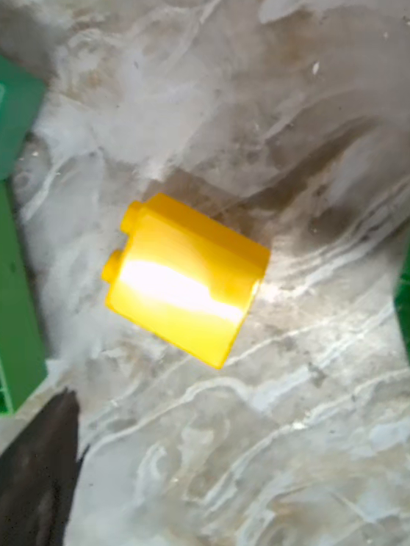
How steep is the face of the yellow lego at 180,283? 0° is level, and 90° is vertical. 2 deg
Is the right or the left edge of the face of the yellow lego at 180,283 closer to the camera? right
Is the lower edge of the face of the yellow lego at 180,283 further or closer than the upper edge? further
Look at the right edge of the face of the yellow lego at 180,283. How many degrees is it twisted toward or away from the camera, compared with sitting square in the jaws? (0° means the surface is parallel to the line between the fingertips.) toward by 10 deg
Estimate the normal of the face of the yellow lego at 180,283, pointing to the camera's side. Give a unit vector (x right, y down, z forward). [-0.25, 0.36, -0.90]
